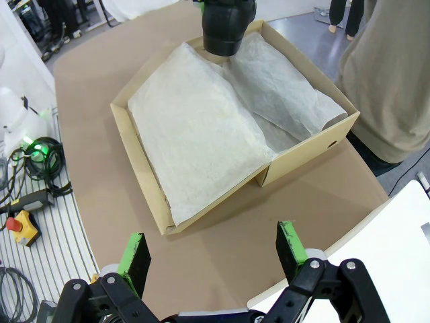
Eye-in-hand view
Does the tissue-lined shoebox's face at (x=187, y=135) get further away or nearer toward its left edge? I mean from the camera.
Further away.
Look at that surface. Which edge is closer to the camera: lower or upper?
Lower.
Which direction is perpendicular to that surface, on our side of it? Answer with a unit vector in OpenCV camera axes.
[-0.55, -0.08, -0.83]
